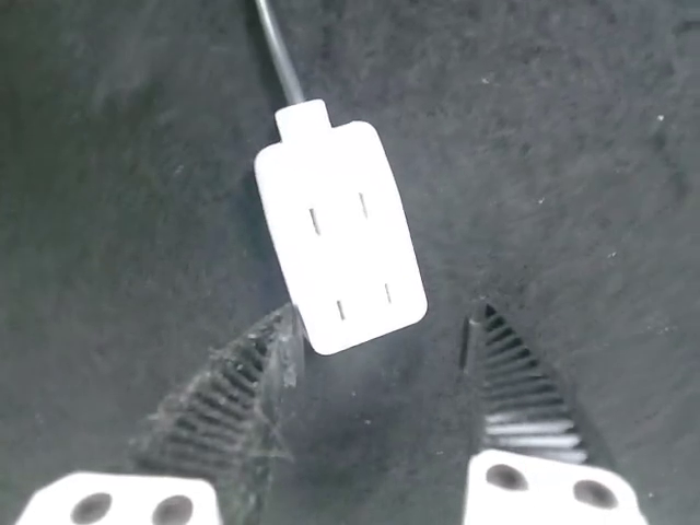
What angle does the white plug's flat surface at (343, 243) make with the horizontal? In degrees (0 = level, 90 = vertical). 7°.
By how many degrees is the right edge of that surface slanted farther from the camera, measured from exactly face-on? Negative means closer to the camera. 7
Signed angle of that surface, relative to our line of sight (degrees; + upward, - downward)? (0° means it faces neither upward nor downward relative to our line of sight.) -7
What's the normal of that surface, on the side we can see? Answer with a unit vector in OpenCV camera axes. [0.13, 0.17, -0.98]
